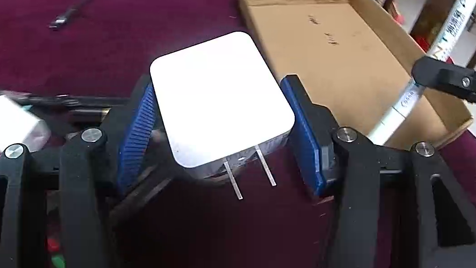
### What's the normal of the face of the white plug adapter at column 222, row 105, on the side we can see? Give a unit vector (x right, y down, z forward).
[-0.01, -0.35, -0.93]

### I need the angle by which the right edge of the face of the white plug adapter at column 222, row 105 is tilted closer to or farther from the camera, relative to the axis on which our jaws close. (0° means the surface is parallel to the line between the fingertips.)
5° closer to the camera.

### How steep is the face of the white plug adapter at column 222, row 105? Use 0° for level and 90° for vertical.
14°.

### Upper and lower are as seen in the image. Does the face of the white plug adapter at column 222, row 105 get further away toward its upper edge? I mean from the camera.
Yes.

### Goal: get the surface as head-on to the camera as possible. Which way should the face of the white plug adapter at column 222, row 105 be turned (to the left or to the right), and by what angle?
Turn it 4° to the right.

